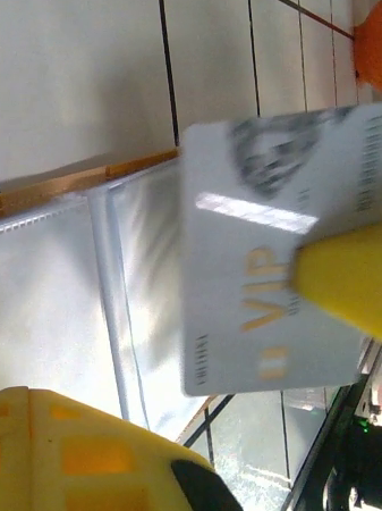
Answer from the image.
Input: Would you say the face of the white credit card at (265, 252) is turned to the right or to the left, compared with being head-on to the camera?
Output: Right
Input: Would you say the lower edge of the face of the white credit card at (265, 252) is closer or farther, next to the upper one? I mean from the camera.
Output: Farther
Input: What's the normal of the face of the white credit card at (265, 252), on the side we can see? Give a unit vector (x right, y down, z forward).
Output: [0.24, 0.37, -0.90]
